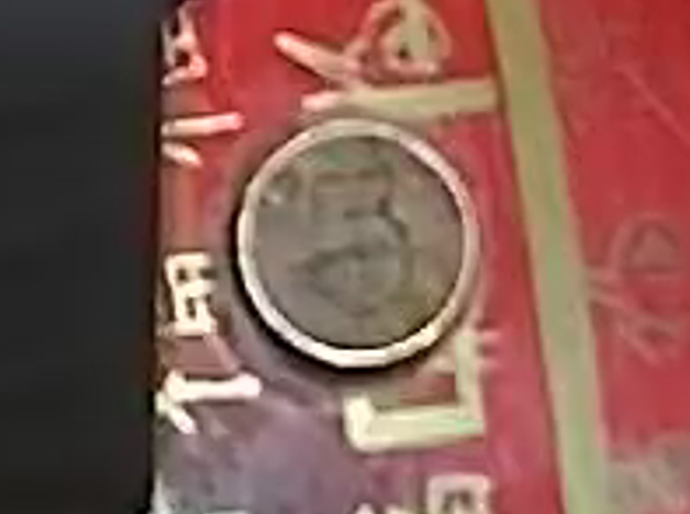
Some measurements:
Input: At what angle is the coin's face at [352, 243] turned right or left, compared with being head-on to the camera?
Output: Right by 13 deg
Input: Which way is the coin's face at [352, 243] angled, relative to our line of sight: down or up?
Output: Up
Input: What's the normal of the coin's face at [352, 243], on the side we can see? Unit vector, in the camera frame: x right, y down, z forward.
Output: (0.22, -0.25, -0.94)
